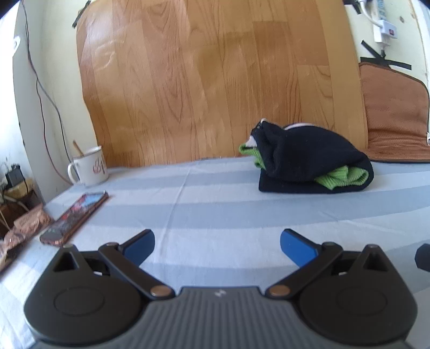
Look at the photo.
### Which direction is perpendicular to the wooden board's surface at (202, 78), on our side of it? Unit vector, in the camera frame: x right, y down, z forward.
x=-0.10, y=0.43, z=-0.90

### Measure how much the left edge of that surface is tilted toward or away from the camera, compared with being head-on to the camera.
9 deg away from the camera.

